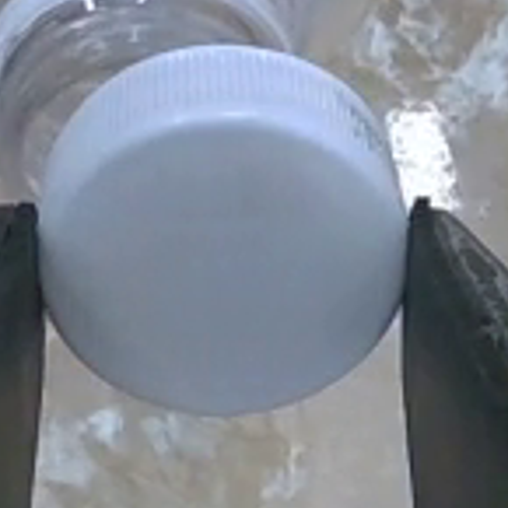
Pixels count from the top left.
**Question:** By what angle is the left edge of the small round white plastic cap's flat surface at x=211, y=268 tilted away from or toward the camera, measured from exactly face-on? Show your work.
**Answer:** Normal (right, down, forward): x=0.07, y=0.51, z=-0.86
Result: 3° toward the camera

